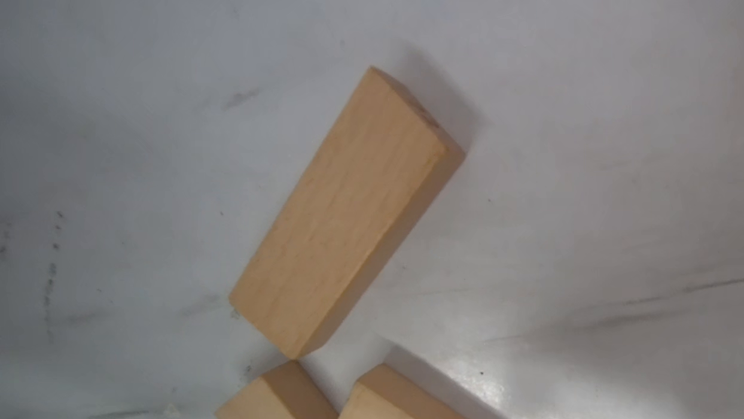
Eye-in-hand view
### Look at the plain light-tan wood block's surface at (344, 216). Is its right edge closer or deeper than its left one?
closer

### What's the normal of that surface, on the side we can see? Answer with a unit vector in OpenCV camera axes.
x=-0.53, y=0.04, z=-0.85

